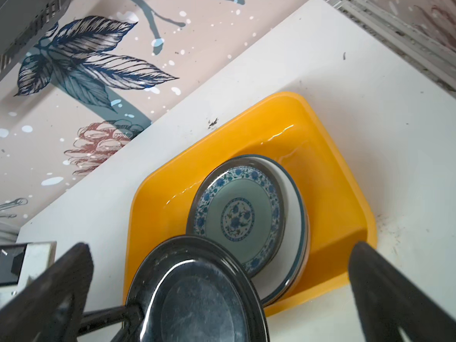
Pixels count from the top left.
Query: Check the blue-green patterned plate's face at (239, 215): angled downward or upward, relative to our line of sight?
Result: upward
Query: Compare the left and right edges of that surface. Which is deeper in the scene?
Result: the left edge
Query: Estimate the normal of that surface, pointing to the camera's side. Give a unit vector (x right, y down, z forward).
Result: (-0.55, -0.36, -0.76)
